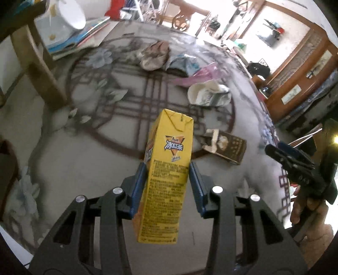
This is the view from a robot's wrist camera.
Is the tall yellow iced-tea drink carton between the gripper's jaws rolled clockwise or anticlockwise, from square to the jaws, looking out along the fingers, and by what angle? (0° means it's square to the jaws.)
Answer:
11° clockwise
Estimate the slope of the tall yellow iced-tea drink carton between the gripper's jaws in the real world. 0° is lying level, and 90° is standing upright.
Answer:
9°
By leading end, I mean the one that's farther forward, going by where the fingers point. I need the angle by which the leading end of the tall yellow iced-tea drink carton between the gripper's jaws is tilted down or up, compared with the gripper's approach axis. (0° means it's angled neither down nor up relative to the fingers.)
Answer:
53° up
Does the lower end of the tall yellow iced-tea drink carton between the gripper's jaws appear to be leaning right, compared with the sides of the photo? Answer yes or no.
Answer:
no
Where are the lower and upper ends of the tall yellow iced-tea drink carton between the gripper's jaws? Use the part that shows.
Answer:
(154,245) and (177,110)
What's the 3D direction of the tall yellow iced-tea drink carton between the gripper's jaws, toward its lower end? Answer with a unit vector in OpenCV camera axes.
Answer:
[-0.16, 0.93, -0.34]
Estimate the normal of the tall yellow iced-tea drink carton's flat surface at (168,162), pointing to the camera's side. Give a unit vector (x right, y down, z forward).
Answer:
[0.30, -0.31, -0.90]
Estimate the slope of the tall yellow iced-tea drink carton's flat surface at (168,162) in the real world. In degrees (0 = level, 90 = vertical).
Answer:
7°
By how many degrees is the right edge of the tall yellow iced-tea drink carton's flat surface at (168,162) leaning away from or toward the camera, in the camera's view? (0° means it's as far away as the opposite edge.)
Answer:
17° away from the camera
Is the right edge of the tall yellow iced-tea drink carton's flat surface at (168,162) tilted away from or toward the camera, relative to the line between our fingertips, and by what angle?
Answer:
16° away from the camera
